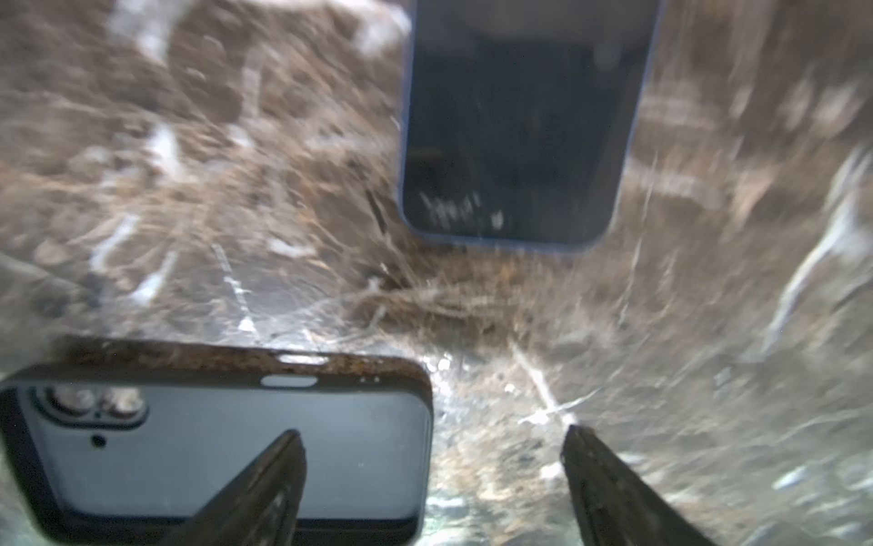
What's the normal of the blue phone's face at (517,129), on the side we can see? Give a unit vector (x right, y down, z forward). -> (0.03, 0.25, -0.97)
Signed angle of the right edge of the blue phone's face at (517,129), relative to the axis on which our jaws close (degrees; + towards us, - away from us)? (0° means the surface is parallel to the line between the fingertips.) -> -1
